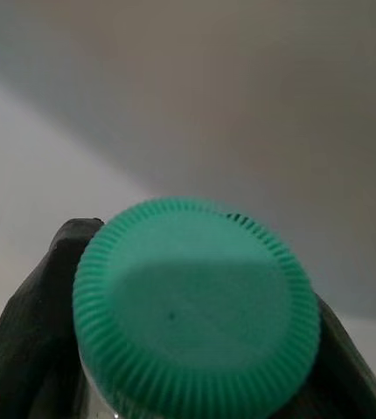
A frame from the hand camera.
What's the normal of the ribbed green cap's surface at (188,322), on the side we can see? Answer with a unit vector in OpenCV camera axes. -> [0.25, -0.14, -0.96]
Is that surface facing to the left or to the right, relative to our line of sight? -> right
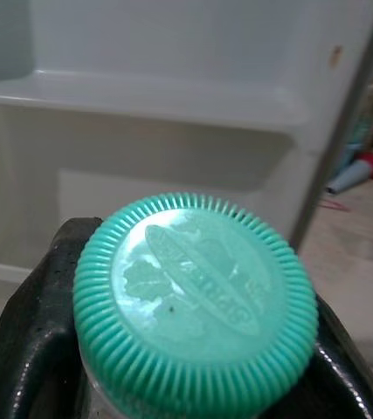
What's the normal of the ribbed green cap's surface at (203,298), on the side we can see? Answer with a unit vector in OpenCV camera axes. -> [0.24, -0.42, -0.88]
